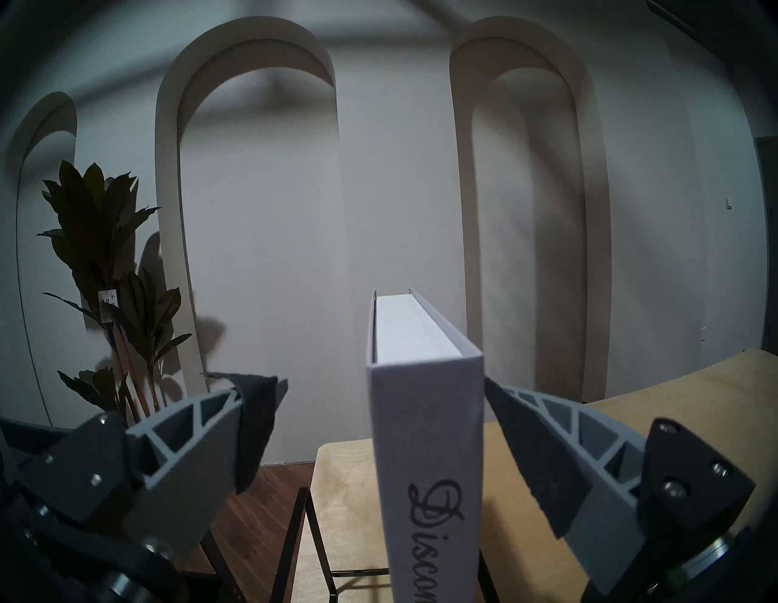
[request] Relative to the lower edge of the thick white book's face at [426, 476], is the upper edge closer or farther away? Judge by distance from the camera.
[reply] closer
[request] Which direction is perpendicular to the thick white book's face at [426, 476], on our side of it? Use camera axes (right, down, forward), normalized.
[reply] x=-0.08, y=0.15, z=-0.99
